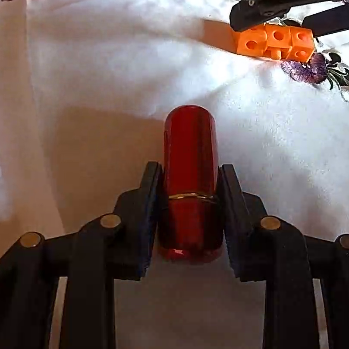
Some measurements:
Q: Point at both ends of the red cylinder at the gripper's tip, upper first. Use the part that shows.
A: (191, 105) and (189, 262)
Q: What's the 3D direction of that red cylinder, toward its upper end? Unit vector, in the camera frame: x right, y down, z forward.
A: (0.05, -0.88, 0.47)
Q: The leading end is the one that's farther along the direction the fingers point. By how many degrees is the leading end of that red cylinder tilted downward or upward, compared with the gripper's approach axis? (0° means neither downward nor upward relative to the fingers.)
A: 31° up
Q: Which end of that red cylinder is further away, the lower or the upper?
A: Upper
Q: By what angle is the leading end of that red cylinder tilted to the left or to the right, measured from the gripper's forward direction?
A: 1° right
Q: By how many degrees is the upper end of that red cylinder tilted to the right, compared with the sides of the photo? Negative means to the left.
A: 1
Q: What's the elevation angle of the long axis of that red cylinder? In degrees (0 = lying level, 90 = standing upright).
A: 4°
